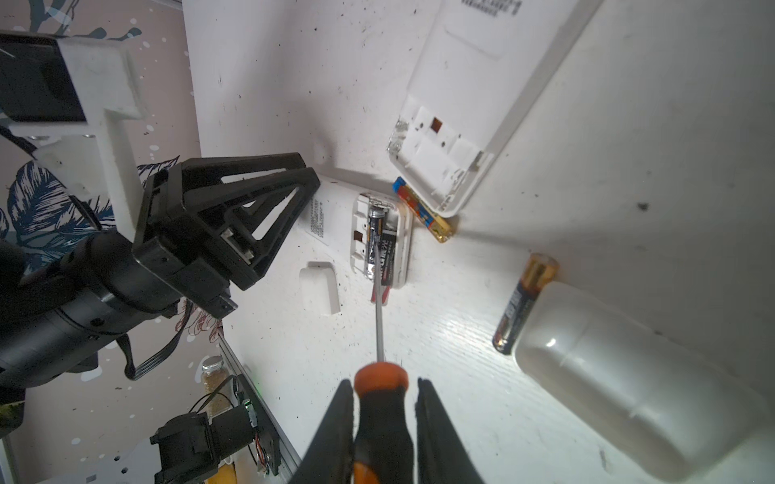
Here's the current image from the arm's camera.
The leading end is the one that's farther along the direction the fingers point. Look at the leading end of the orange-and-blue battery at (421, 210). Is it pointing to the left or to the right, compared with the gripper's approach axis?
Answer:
Left.
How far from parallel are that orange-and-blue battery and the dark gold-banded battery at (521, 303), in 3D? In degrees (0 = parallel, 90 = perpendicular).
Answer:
74 degrees.
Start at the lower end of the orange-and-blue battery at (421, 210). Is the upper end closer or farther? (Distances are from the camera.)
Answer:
Farther.
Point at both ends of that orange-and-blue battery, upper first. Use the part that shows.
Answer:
(394, 181) and (448, 239)
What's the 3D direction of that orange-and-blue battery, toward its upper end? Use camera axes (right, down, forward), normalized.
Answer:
[-0.57, -0.68, 0.46]
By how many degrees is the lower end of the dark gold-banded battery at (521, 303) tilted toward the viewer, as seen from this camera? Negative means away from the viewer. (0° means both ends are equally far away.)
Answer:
-26
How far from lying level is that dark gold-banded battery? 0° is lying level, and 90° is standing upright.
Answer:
1 degree.
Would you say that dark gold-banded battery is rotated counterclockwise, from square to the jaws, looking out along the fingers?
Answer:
No.
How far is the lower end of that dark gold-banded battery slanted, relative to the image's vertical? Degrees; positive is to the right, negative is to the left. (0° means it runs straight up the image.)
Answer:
-27
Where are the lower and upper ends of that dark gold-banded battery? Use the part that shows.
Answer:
(497, 351) and (546, 255)
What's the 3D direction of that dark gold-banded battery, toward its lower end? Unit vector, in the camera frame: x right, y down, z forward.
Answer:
[-0.24, 0.88, 0.41]
